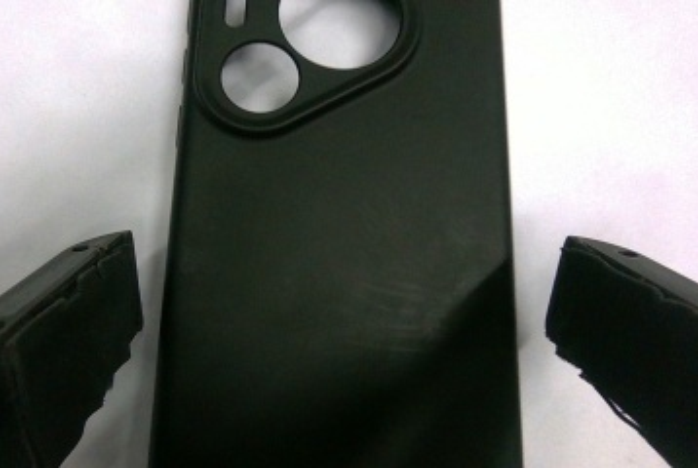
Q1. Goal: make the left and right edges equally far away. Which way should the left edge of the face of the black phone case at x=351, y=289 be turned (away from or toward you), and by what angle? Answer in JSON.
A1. {"turn": "away", "degrees": 8}

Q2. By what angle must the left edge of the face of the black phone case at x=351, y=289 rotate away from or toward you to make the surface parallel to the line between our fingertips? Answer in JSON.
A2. {"turn": "away", "degrees": 1}

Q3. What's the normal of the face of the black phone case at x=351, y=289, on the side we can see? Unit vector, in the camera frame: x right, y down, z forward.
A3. (0.13, -0.11, -0.99)

